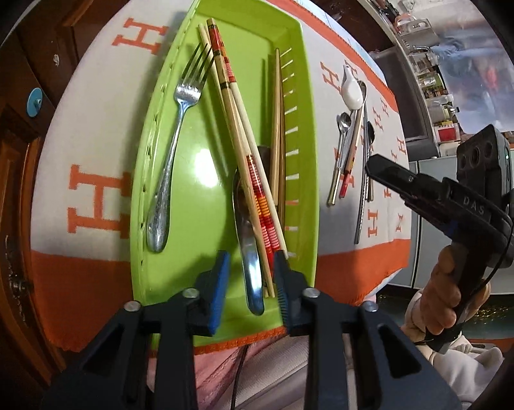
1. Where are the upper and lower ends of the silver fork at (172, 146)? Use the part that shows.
(207, 45) and (155, 252)
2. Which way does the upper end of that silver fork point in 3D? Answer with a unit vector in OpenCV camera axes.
(0.12, -0.99, 0.11)
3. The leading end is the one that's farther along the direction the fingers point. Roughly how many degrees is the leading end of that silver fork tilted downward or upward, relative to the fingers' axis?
Up by 68°.
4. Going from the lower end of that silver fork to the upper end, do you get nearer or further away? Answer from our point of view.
Further away.
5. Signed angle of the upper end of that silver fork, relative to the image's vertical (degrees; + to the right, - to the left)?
14
